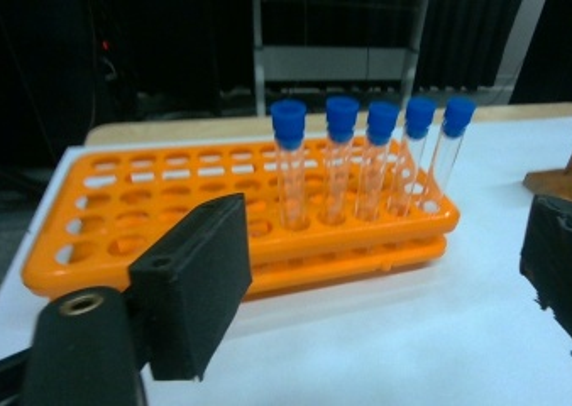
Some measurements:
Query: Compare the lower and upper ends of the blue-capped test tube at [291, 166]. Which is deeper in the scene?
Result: the lower end
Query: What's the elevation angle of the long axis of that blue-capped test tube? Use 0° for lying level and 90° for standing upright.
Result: 81 deg
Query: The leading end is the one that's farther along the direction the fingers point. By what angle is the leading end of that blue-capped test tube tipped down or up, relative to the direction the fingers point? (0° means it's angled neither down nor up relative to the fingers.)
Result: 62 deg down
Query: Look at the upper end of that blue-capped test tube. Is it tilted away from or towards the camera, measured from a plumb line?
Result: towards the camera
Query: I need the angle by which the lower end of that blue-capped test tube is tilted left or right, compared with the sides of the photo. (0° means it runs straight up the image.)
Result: 1 deg right
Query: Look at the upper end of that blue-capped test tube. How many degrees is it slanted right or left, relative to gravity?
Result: 1 deg left
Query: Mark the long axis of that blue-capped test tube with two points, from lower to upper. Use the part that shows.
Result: [293, 229] and [289, 100]
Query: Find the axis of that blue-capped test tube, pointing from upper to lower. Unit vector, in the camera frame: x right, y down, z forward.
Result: [0.03, 0.70, 0.71]
